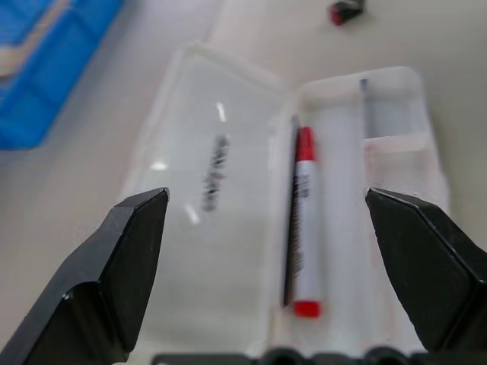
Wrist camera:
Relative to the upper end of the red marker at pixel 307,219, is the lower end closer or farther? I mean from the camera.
Closer.
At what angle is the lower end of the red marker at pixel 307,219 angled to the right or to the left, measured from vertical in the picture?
1° right.
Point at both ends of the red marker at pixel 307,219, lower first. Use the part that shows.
308,317 and 306,127
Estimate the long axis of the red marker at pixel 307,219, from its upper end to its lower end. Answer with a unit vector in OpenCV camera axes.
x=-0.09, y=0.88, z=-0.46
